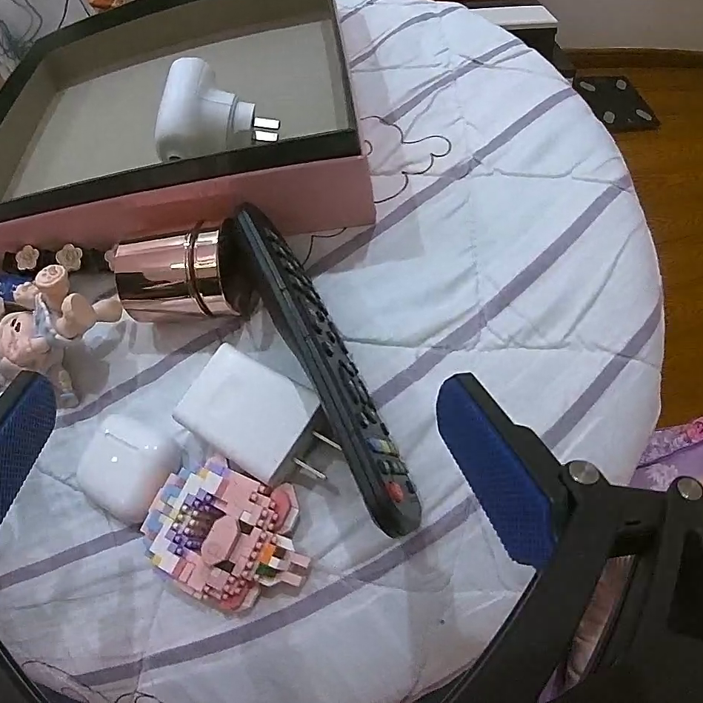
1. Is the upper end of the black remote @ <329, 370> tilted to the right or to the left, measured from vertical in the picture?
to the left
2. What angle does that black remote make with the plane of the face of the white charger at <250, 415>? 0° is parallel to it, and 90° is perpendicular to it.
2°
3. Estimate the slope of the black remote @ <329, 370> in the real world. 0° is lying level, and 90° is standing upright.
2°
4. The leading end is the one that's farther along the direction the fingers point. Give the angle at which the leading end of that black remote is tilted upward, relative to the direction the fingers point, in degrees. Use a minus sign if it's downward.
34
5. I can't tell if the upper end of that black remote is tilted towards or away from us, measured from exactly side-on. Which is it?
away from us
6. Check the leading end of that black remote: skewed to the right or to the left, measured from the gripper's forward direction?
to the left
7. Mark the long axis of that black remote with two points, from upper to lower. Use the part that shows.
<241, 206> and <413, 532>
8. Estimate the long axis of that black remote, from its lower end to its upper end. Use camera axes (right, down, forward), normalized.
(-0.47, -0.82, 0.34)
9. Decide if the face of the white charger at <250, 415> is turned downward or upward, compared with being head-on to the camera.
upward
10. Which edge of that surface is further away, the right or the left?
the left edge
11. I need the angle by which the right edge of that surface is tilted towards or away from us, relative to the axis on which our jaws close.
18° towards us
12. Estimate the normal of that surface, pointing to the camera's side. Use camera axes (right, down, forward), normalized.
(-0.11, -0.36, -0.93)
